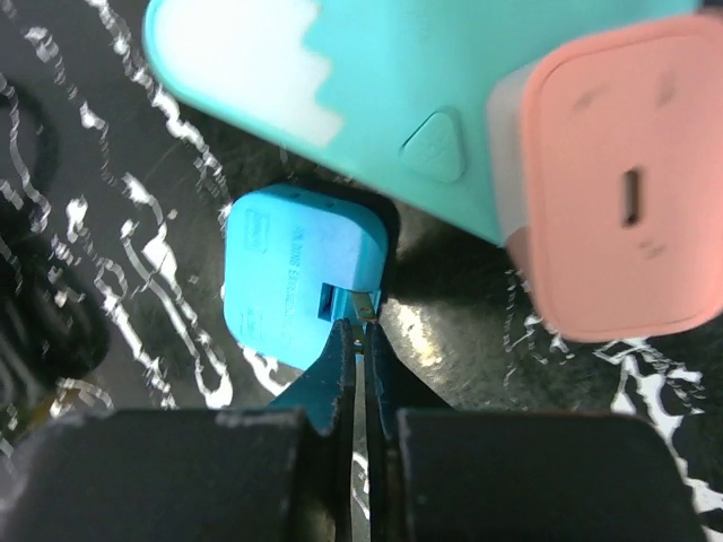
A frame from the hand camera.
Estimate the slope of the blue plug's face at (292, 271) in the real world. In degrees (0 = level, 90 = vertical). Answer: 1 degree
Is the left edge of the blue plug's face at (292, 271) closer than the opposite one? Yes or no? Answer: No
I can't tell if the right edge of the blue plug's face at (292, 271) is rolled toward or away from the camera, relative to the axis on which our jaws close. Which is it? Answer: Toward
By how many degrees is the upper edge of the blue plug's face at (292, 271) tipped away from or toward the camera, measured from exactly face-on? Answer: 23 degrees toward
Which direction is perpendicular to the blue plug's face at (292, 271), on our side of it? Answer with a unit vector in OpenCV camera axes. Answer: x=-0.33, y=0.34, z=-0.88
